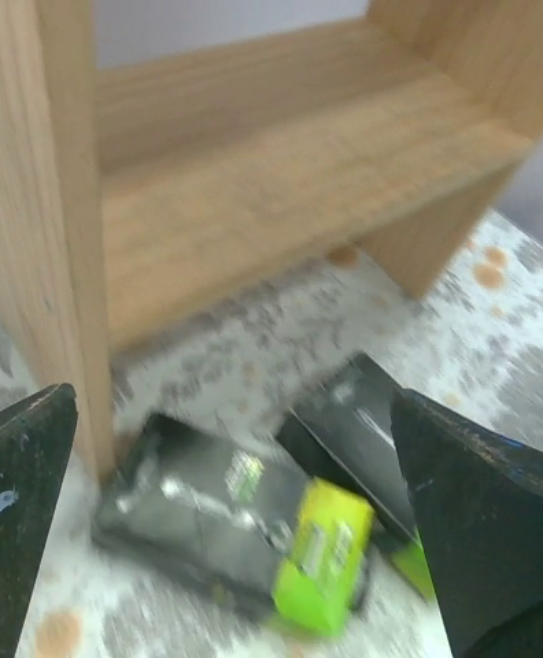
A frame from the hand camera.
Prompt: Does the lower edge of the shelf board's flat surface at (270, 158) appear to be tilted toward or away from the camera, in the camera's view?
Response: toward the camera

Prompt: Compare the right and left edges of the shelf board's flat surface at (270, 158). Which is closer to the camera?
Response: the left edge

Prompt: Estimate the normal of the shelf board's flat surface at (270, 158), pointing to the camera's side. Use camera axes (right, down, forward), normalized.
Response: (0.22, -0.56, -0.80)

